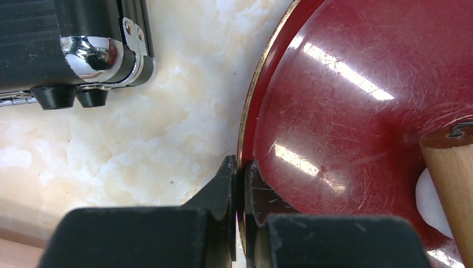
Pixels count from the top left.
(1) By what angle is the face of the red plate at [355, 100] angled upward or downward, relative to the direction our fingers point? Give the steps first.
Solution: Normal (right, down, forward): [0.00, 0.15, -0.99]
Fingers: [0.01, -0.76, 0.65]
Result: 41 degrees up
